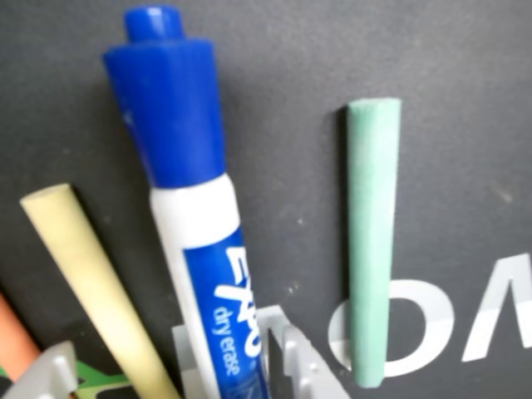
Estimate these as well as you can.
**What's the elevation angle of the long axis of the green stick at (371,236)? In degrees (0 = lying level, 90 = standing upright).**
0 degrees

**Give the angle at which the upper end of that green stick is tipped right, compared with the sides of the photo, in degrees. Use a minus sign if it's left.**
1

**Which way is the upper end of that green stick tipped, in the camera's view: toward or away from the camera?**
toward the camera

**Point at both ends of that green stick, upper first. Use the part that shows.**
(373,98) and (370,388)

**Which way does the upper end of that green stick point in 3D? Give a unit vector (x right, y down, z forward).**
x=-0.14, y=-0.91, z=-0.39

